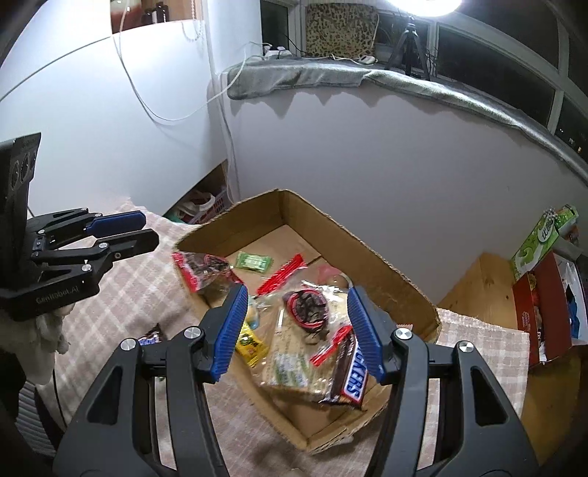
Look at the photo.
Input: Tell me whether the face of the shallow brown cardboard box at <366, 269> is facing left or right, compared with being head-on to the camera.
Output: left
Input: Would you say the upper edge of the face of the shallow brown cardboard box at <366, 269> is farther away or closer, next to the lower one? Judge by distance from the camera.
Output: closer
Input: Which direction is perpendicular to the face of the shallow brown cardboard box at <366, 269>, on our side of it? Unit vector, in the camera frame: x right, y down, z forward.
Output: (-0.79, 0.35, -0.51)
